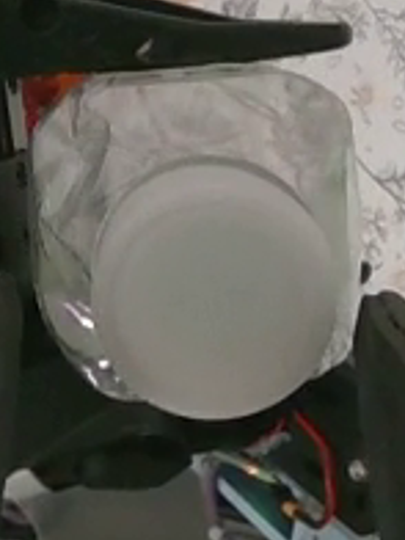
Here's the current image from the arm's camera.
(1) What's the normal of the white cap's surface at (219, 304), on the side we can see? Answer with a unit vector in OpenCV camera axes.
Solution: x=-0.08, y=0.27, z=-0.96
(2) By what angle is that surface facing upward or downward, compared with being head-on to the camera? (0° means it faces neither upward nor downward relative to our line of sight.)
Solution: Down by 18 degrees.
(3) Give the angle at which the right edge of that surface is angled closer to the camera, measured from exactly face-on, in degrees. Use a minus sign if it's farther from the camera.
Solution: 4
